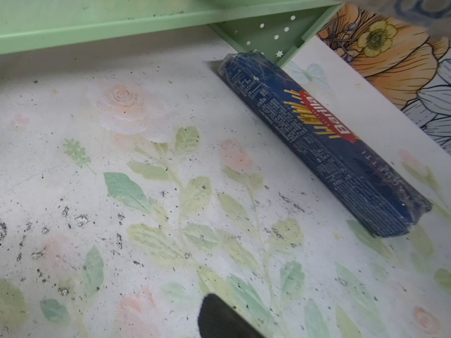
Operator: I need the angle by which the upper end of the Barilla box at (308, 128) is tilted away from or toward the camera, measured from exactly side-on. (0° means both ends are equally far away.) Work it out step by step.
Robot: Ends: upper (233, 49); lower (408, 232)
Axis, lower to upper (right, down, forward): (-0.56, -0.82, 0.12)
Result: 6° away
